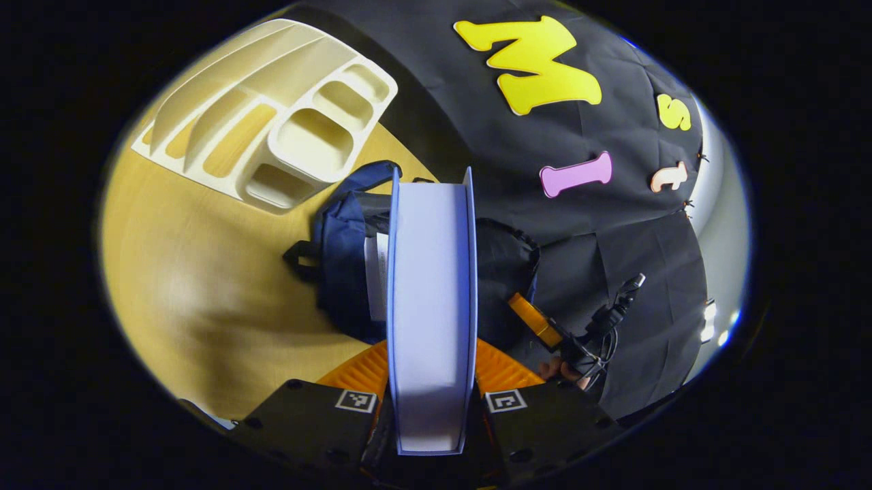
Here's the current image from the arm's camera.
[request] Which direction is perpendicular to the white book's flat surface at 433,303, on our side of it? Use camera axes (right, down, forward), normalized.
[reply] [0.06, -0.22, -0.97]
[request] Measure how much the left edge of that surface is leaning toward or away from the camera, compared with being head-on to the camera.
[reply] toward the camera by 3 degrees
